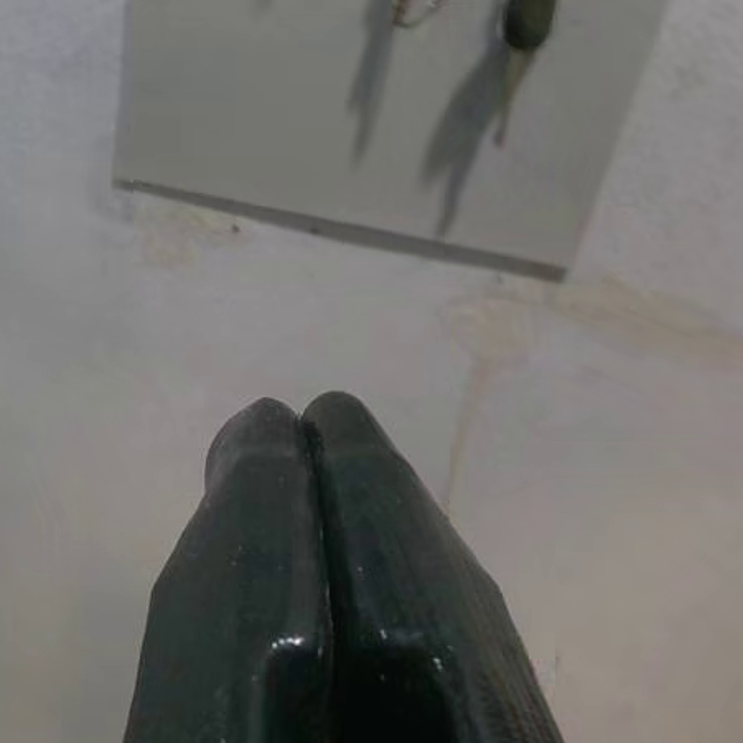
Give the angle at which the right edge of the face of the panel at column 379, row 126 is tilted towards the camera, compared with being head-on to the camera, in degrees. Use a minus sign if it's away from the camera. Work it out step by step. Normal (right, down, forward): (-0.19, 0.36, -0.91)
Result: 10
